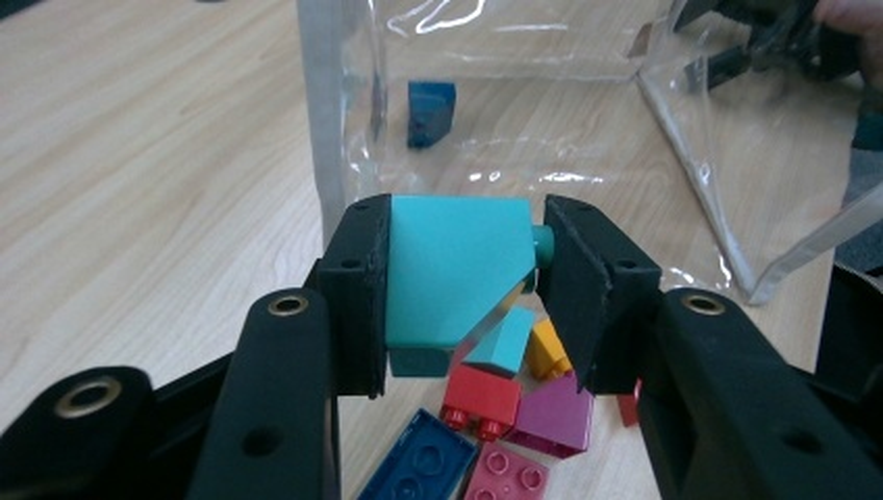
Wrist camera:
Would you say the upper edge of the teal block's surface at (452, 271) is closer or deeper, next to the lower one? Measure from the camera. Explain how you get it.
Normal (right, down, forward): x=0.01, y=-0.51, z=-0.86
Result: deeper
